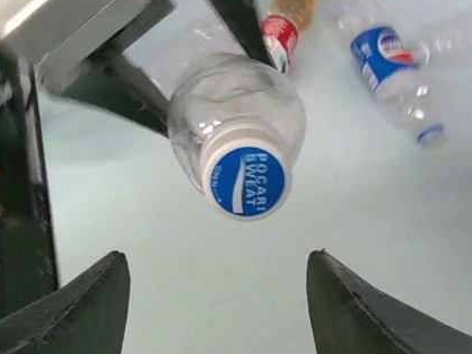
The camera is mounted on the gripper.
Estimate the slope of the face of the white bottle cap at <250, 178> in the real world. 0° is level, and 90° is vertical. 51 deg
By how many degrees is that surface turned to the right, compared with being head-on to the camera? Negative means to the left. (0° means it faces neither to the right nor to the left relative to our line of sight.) 4
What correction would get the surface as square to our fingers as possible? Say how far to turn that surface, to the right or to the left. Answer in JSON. {"turn": "none", "degrees": 0}
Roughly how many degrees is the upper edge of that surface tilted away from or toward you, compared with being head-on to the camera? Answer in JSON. {"direction": "toward", "degrees": 17}
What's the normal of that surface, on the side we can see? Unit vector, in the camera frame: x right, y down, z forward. x=0.03, y=0.28, z=-0.96
